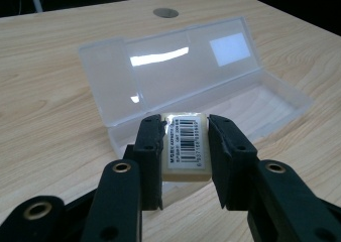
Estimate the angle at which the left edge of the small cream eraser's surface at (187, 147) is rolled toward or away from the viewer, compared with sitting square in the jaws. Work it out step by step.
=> Normal (right, down, forward): (0.02, -0.61, -0.79)
Line between the fingertips: (1.00, 0.00, 0.03)
Result: 0 degrees.
